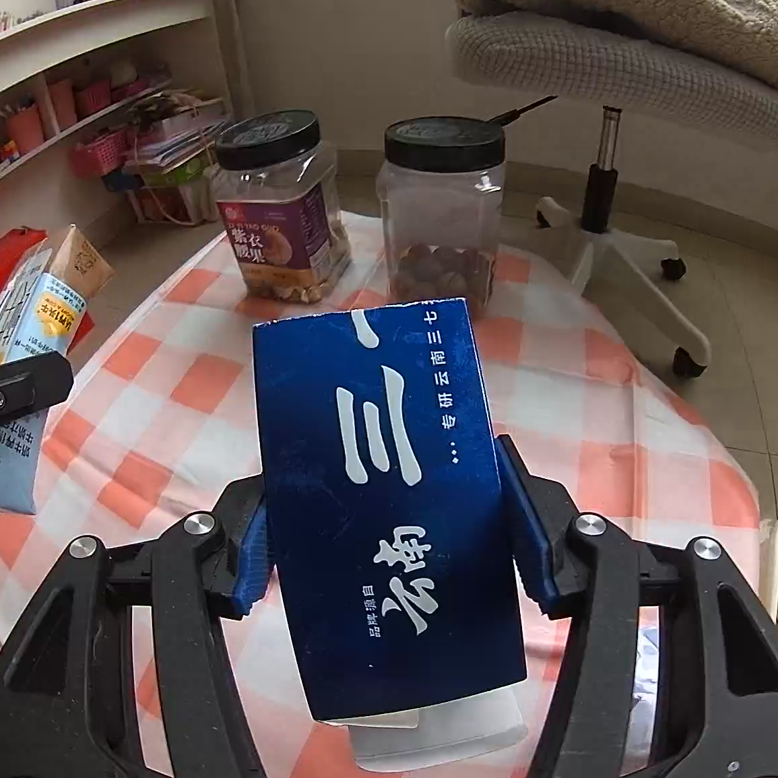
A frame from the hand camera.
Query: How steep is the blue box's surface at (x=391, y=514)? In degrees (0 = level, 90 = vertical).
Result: 26°
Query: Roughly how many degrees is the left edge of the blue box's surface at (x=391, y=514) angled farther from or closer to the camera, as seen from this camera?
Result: 2° closer
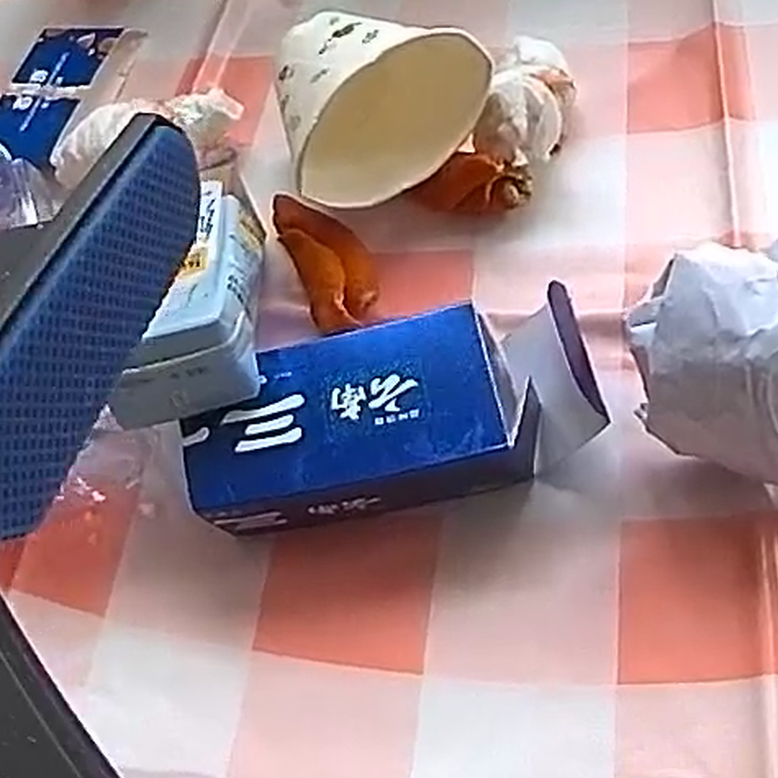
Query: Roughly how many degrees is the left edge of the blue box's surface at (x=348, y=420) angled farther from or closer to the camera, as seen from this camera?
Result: 21° farther
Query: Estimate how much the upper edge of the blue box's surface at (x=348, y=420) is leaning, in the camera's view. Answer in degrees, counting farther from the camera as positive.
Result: 27
